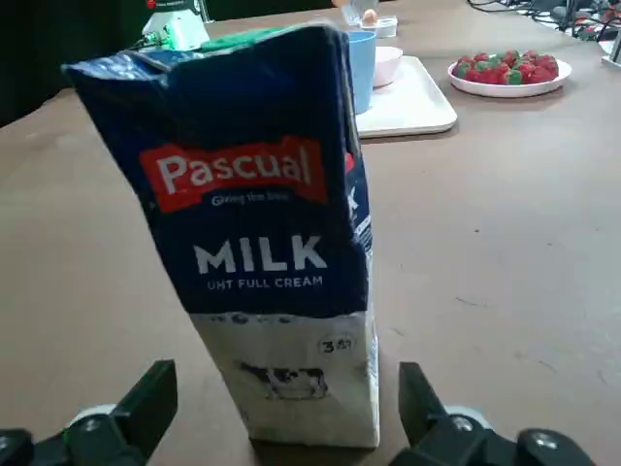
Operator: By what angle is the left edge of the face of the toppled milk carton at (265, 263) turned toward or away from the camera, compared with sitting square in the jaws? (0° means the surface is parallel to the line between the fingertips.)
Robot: 5° away from the camera
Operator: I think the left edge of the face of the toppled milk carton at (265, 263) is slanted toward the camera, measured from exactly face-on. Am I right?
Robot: no
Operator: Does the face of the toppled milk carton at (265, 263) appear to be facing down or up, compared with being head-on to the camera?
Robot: down
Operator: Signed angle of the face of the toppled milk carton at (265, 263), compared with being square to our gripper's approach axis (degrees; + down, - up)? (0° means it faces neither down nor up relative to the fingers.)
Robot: 30
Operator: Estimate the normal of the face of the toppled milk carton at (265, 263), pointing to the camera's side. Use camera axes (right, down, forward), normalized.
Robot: (-0.08, 0.59, -0.80)
